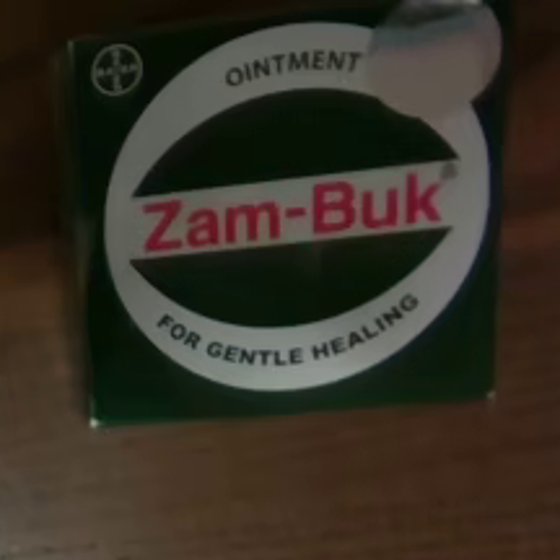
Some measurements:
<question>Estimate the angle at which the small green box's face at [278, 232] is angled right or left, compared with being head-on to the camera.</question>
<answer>17 degrees right.</answer>
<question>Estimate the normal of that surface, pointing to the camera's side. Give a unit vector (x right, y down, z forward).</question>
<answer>[0.30, 0.01, -0.95]</answer>
